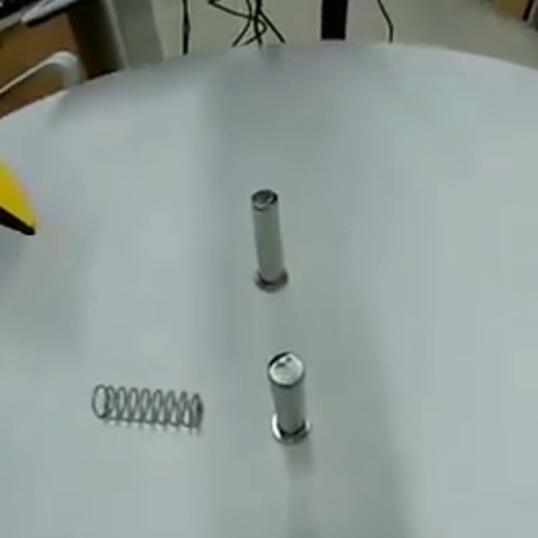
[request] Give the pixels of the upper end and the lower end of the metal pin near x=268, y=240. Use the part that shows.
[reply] x=263, y=189 and x=272, y=291
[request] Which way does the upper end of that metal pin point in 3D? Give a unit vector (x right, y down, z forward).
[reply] x=-0.06, y=-0.64, z=-0.77
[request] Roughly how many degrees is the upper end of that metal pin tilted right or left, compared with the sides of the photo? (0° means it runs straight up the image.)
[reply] Left by 5°
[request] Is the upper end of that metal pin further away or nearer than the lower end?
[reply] Nearer
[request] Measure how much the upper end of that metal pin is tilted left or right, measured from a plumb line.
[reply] 0°
